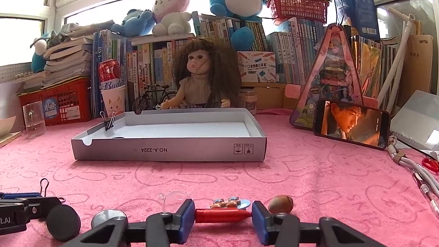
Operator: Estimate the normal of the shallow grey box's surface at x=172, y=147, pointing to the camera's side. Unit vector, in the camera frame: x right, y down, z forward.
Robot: (0.01, 0.23, -0.97)
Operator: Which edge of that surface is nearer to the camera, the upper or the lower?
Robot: Upper
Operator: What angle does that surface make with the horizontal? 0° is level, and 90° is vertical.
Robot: 89 degrees
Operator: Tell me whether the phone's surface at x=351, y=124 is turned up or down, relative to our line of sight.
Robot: Up
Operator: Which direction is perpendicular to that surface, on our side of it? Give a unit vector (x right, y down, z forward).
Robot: (-0.55, -0.14, -0.82)
